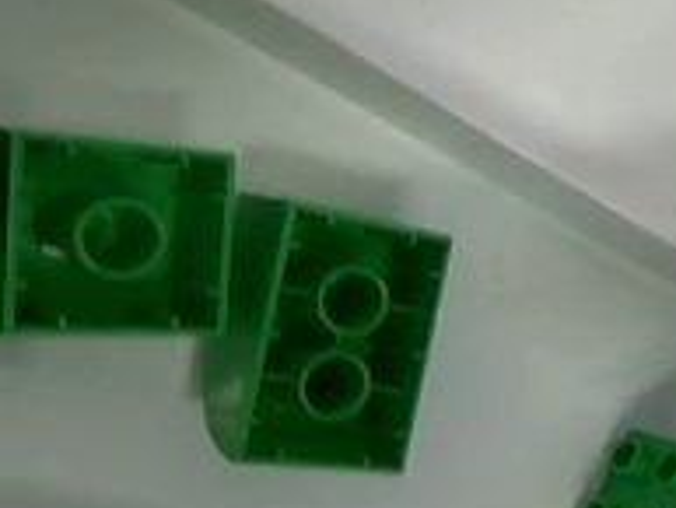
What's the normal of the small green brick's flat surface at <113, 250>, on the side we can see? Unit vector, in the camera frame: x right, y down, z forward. [0.43, 0.14, -0.89]
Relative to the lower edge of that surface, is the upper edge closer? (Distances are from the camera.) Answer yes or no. yes
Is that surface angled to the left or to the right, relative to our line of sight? to the right
